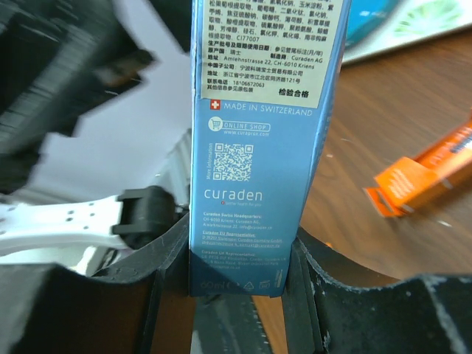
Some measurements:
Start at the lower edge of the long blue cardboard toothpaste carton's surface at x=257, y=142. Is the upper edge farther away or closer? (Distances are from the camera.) Closer
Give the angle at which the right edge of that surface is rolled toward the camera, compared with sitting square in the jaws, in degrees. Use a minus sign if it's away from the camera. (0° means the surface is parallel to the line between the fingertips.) -5
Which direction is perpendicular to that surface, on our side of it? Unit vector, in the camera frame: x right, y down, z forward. (0.07, 0.40, -0.91)
